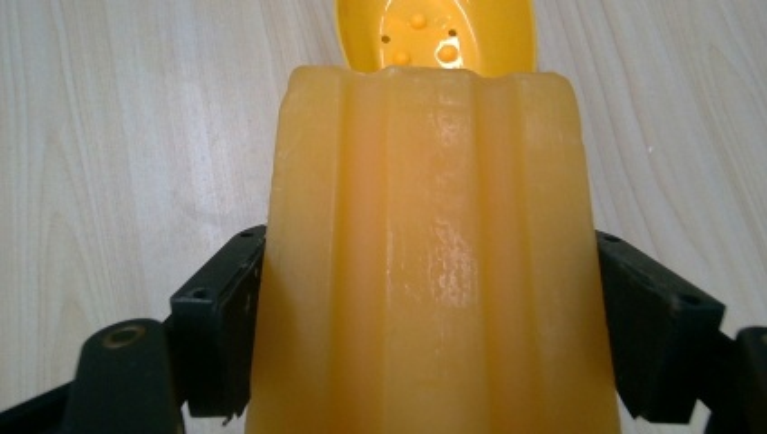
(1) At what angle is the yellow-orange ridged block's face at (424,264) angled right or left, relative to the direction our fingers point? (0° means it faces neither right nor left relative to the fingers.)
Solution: 0 degrees.
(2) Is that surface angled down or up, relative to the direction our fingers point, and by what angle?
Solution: Up by 31 degrees.
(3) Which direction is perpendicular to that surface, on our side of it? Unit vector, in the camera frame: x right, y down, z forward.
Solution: [0.01, -0.22, -0.97]
